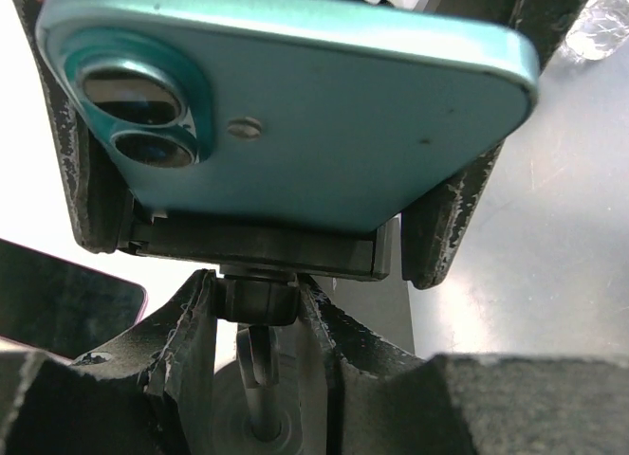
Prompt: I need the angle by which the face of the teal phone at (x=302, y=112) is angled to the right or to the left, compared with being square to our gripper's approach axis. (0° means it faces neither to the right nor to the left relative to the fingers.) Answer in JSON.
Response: {"direction": "left", "degrees": 6}

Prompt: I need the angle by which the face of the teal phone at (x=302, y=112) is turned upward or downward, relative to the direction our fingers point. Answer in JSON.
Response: {"direction": "down", "degrees": 20}

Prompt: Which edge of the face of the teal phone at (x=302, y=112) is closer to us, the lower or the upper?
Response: The upper edge

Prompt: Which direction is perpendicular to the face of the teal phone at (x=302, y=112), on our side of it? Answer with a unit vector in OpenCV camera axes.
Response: x=-0.07, y=0.93, z=-0.36

